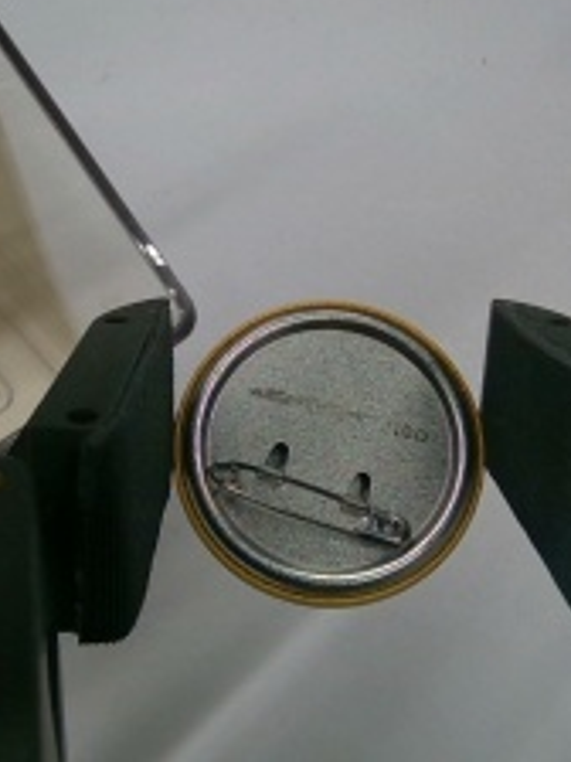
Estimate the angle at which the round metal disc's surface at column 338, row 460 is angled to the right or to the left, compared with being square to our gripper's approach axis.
Left by 1 degree.
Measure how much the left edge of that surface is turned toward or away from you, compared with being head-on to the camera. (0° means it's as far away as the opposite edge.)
Toward by 4 degrees.
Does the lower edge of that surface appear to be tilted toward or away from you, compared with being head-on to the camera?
Toward.
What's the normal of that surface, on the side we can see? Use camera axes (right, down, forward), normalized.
x=0.00, y=-0.26, z=-0.96
